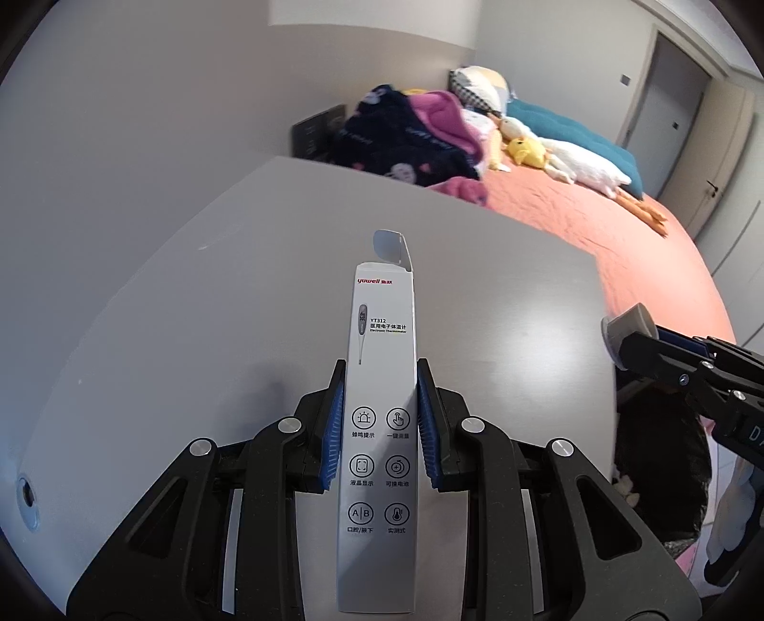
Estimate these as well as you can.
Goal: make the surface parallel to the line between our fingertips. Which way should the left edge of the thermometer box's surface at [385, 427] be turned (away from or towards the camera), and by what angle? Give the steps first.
Normal (right, down, forward): (0.06, -0.53, -0.85)
Line between the fingertips: (1.00, 0.01, 0.01)
Result: turn it away from the camera by 3 degrees
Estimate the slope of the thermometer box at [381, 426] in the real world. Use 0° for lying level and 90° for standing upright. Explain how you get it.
Ends: upper [382, 231]; lower [380, 613]
Axis, lower to upper (right, down, forward): (0.01, -0.85, 0.53)
Up: (0.09, -0.59, -0.81)
Result: 4 degrees
